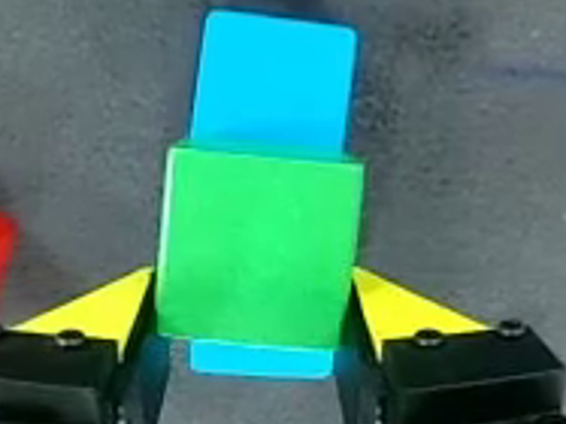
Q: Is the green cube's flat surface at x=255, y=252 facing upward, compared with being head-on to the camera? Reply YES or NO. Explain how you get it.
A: Normal (right, down, forward): [0.04, 0.19, -0.98]
Result: NO
